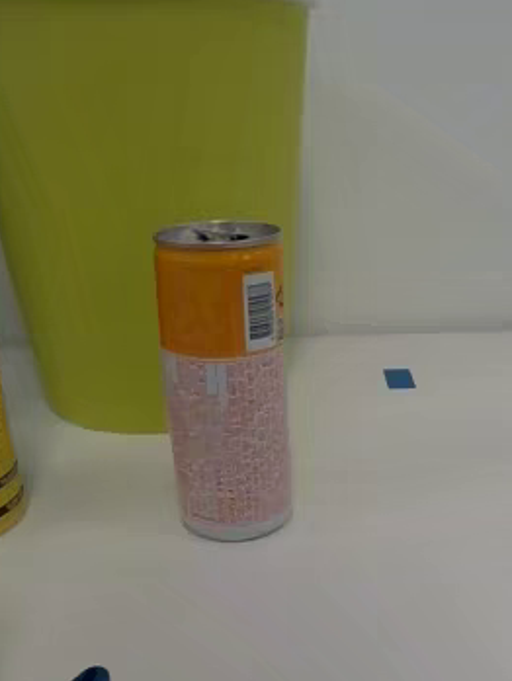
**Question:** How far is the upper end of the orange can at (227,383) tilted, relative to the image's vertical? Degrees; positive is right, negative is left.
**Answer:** -4

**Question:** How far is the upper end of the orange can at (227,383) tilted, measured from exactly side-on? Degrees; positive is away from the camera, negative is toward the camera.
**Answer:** -23

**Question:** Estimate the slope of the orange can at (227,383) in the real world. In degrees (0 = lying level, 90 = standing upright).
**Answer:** 89°

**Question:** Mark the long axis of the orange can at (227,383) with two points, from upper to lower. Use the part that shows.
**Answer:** (215,221) and (238,538)

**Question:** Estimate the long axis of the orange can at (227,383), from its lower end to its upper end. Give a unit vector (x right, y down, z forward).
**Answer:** x=-0.04, y=-0.95, z=-0.32

